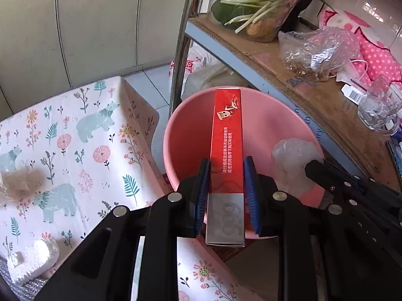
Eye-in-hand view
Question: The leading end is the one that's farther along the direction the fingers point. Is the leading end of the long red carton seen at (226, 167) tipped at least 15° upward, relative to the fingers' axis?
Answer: yes

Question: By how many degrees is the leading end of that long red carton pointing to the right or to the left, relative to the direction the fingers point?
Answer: to the right by 1°

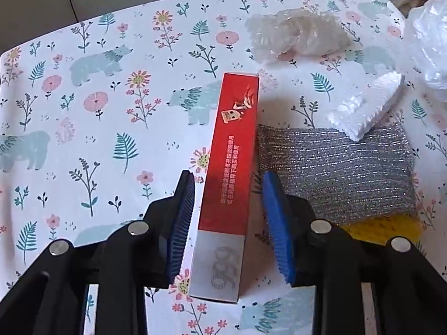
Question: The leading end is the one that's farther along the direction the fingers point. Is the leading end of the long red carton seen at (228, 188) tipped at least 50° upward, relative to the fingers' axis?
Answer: no

